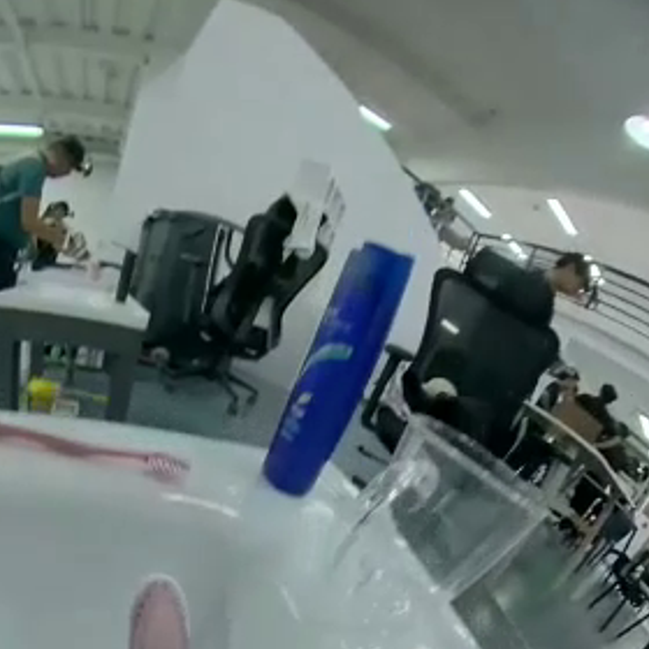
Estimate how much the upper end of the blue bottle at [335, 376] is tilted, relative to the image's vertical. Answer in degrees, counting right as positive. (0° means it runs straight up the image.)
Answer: 24
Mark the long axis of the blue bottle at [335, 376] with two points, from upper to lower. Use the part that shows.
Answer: [389, 247] and [281, 490]
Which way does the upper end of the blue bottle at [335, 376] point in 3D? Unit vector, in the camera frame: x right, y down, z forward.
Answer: x=0.37, y=-0.93, z=0.06
